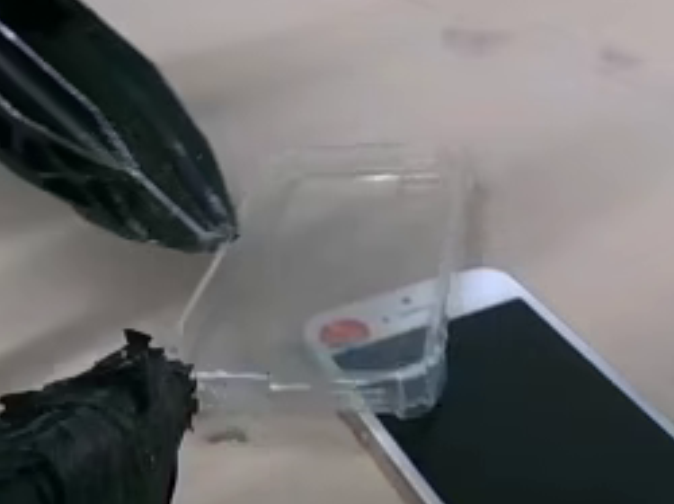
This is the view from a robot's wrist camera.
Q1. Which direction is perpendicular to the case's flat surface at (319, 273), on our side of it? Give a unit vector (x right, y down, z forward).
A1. (-0.06, -0.83, -0.55)

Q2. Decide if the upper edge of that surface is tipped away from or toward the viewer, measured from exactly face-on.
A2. Away.

